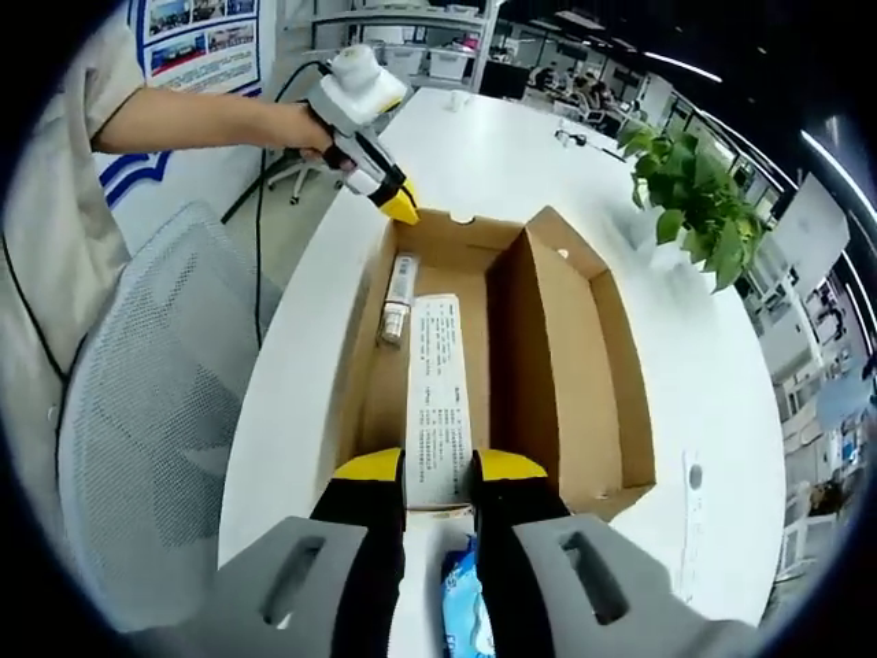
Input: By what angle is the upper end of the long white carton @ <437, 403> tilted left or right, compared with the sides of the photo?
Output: left by 1°
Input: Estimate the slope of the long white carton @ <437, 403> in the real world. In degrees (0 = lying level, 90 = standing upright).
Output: 6°
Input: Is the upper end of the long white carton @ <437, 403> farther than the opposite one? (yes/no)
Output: yes
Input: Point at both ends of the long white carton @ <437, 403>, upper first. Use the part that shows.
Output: <435, 293> and <440, 511>
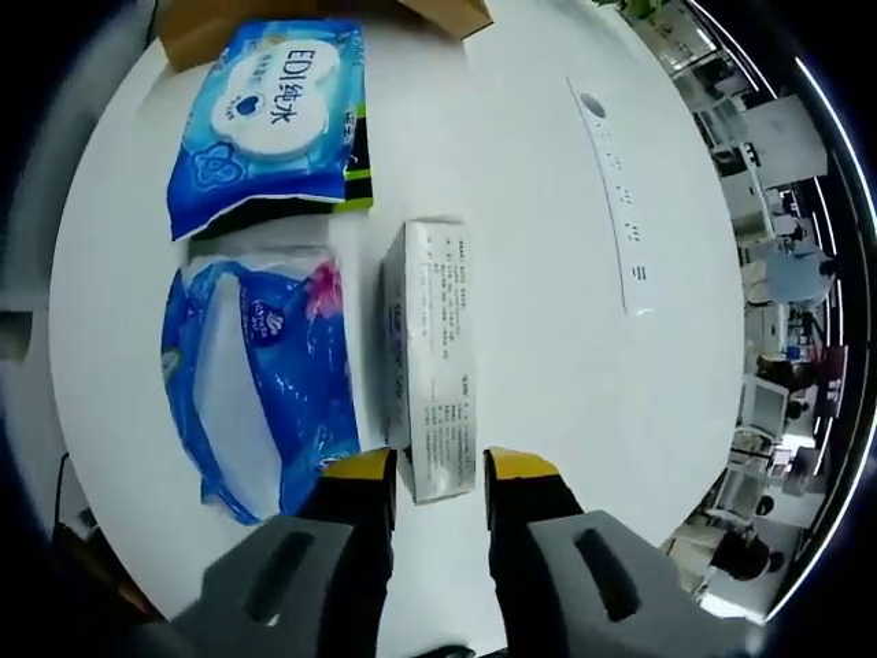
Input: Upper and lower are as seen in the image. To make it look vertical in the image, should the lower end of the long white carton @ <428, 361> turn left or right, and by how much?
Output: turn it left by 5°
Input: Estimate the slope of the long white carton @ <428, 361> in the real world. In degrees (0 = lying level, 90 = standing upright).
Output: 4°
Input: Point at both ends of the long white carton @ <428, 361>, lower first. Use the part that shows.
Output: <443, 502> and <417, 218>
